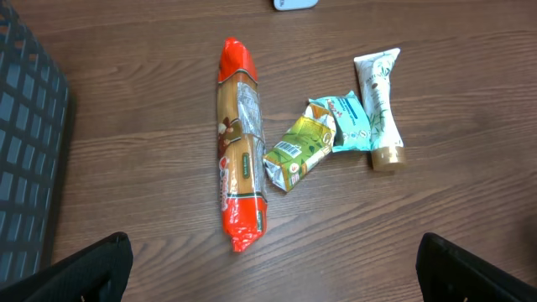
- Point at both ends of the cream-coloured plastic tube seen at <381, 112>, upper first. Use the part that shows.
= <369, 53> and <392, 170>
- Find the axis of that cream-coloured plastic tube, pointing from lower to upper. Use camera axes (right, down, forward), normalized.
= (-0.03, -0.93, 0.35)
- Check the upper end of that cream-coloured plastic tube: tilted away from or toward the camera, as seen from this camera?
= Away.
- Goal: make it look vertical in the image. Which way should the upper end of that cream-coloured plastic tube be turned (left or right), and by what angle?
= Turn it right by 11°.
